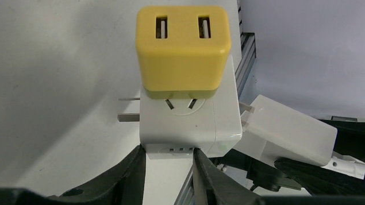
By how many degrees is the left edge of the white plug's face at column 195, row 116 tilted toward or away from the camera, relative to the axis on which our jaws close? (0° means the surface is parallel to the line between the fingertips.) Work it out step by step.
Normal (right, down, forward): [0.06, -0.33, -0.94]
Line between the fingertips: [1.00, 0.01, 0.00]
Result: 3 deg toward
